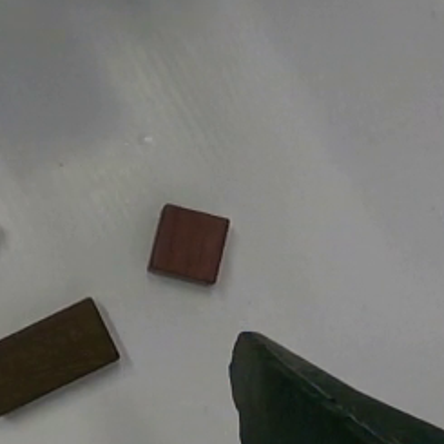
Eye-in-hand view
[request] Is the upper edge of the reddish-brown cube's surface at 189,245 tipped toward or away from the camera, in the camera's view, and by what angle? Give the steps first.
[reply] Normal (right, down, forward): (0.15, -0.19, -0.97)
Result: Away by 9 degrees.
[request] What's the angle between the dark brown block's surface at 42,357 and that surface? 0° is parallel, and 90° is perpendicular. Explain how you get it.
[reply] Normal (right, down, forward): (0.17, -0.21, -0.96)
Other normal: (0.15, -0.19, -0.97)
Result: 2 degrees.
